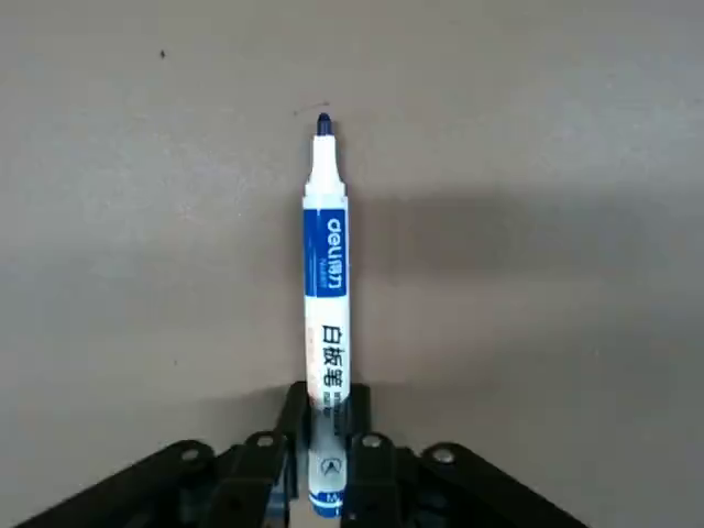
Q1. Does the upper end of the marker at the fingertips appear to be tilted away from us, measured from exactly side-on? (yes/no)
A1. No.

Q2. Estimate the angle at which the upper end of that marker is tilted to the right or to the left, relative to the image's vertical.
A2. 0 degrees.

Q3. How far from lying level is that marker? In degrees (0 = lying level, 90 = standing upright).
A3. 2 degrees.

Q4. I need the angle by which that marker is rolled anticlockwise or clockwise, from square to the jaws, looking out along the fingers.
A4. 0 degrees.

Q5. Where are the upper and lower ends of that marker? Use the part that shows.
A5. (326, 113) and (329, 516)

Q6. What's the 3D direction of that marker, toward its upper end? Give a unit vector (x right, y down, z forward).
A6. [0.00, -1.00, -0.08]

